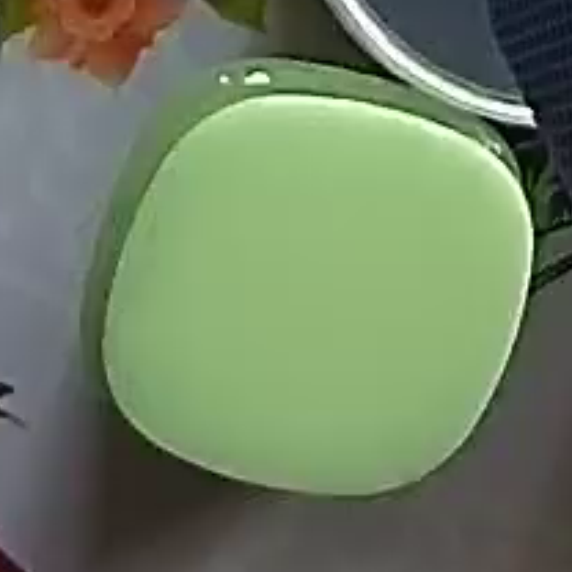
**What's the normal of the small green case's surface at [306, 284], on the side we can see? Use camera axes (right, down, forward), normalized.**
x=0.05, y=0.13, z=-0.99

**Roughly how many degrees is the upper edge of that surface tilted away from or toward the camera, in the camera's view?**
8 deg toward

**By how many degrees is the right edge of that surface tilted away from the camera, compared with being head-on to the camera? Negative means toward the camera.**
3

